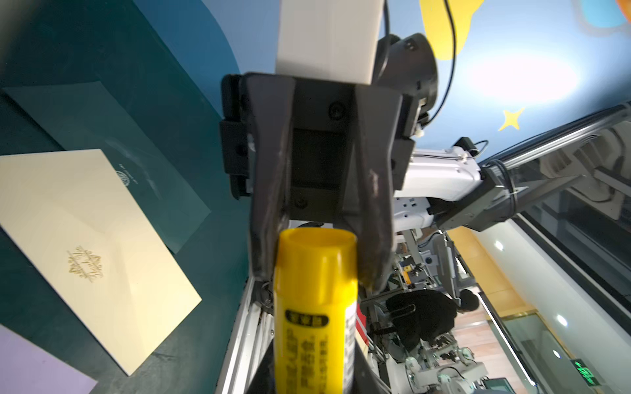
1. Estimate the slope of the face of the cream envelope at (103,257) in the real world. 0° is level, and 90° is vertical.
0 degrees
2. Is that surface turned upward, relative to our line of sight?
yes
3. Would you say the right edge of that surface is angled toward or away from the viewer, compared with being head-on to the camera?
away
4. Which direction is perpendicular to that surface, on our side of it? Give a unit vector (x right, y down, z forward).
x=0.86, y=-0.41, z=-0.30
